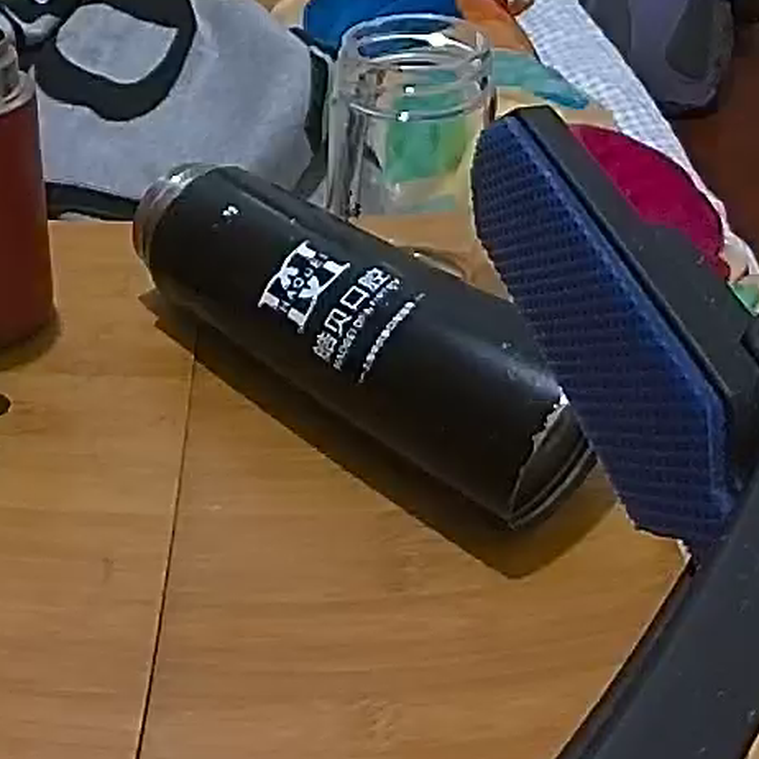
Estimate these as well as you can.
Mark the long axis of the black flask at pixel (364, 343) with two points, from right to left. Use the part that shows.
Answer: (587, 476) and (145, 197)
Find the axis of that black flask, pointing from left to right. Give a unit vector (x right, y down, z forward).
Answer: [0.71, 0.49, -0.50]
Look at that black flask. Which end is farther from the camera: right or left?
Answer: The left end
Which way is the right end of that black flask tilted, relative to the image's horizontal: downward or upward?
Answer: Down
